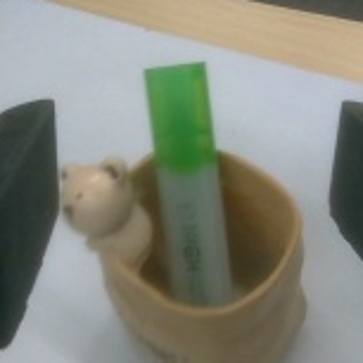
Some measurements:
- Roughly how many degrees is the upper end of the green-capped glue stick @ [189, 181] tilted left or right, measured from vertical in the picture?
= Left by 7°
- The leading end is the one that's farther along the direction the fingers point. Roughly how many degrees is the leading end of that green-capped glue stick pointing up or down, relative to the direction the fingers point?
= Up by 74°
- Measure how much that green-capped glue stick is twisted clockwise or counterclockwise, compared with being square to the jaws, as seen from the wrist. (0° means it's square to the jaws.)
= Counterclockwise by 8°
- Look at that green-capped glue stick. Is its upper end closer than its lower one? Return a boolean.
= True
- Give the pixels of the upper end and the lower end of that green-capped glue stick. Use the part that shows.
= [174, 65] and [205, 306]
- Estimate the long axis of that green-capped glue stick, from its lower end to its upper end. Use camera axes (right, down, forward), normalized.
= [-0.12, -0.97, -0.20]
